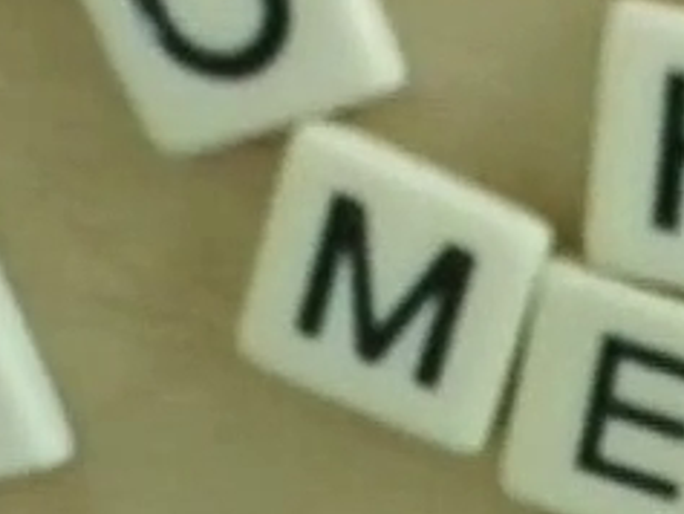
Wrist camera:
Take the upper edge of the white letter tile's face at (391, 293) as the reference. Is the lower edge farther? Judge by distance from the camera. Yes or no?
Yes.
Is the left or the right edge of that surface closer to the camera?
The right edge.
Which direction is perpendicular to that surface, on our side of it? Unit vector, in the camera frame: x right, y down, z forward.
[-0.35, 0.22, -0.91]
